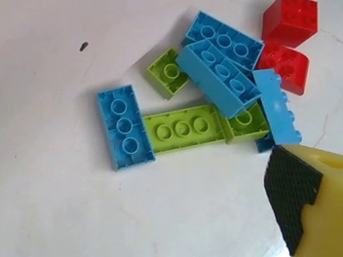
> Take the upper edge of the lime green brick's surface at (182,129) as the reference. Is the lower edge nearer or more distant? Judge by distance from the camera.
Nearer.
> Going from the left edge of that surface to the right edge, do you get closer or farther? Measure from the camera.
Farther.
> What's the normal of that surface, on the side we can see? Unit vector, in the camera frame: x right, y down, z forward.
[0.24, -0.17, -0.96]
